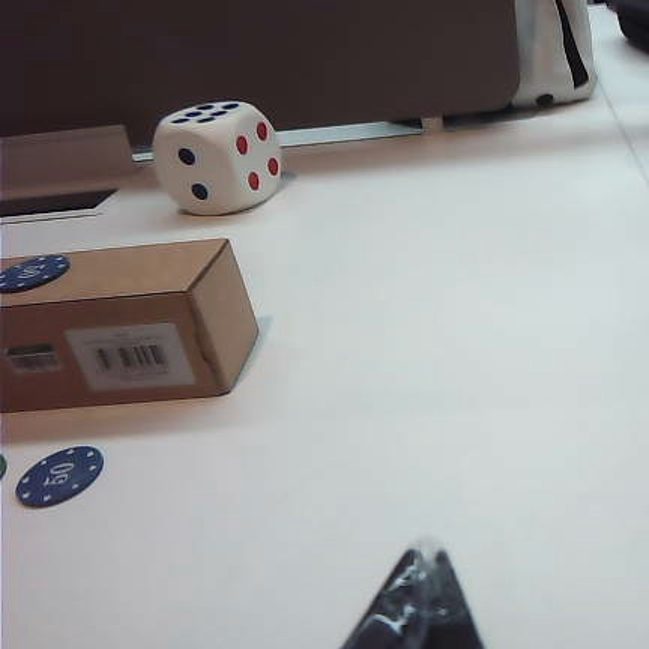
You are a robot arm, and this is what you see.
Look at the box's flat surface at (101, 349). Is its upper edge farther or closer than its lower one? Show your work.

Normal (right, down, forward): [-0.22, 0.51, -0.83]
Result: Closer

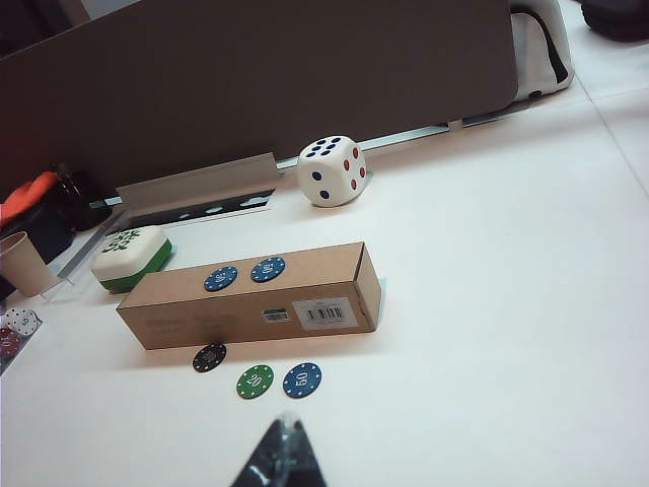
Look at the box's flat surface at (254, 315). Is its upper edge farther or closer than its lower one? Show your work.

Normal (right, down, forward): [-0.23, 0.56, -0.80]
Result: Closer

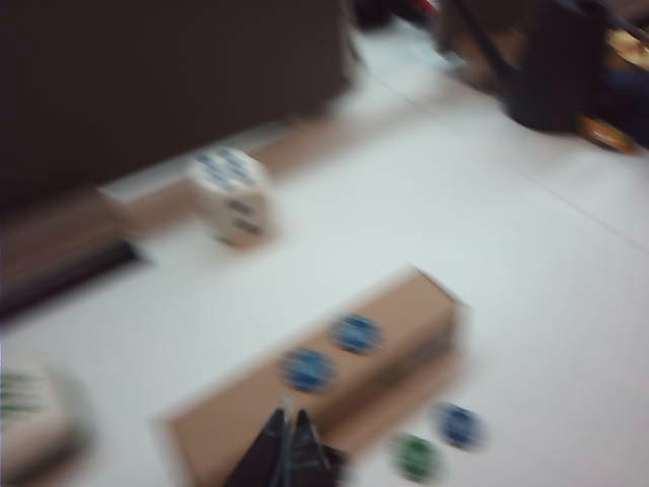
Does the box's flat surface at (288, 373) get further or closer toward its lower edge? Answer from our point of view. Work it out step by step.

Normal (right, down, forward): [-0.09, -0.68, -0.73]
Result: Closer

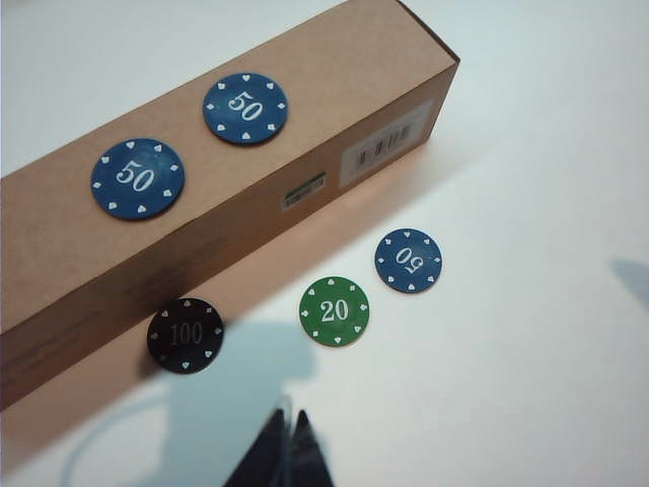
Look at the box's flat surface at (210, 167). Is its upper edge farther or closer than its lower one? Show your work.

Normal (right, down, forward): [0.03, -0.34, -0.94]
Result: Farther

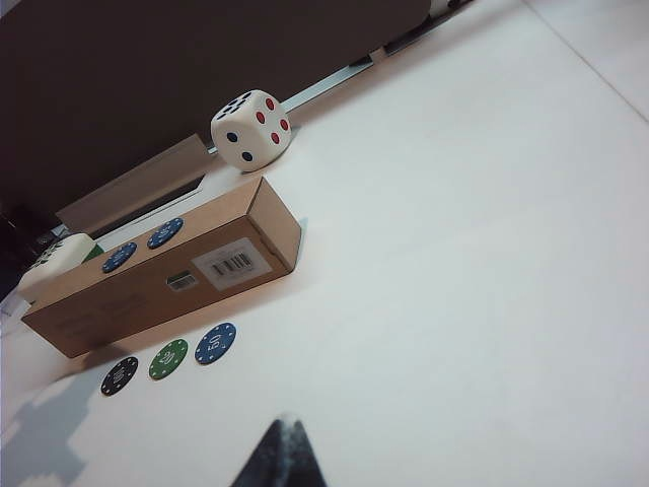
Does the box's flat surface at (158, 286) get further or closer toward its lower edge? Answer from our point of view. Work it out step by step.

Normal (right, down, forward): [-0.12, 0.58, -0.80]
Result: Further

